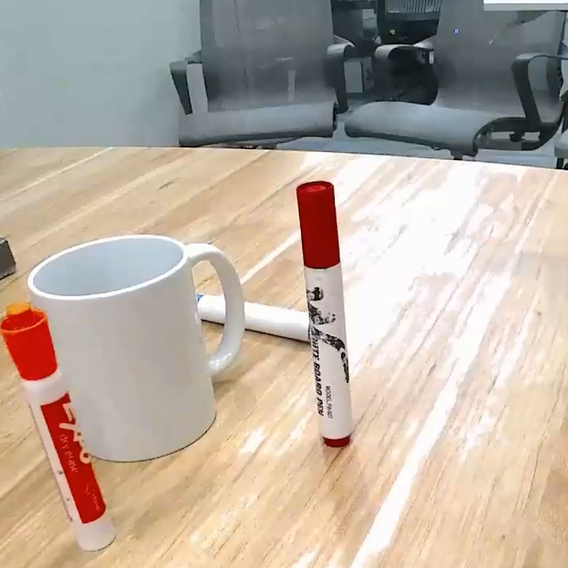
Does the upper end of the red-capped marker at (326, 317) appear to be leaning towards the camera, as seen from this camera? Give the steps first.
Ends: upper (312, 181); lower (339, 446)
Axis, lower to upper (right, down, forward): (-0.12, -0.92, -0.36)
Result: Yes.
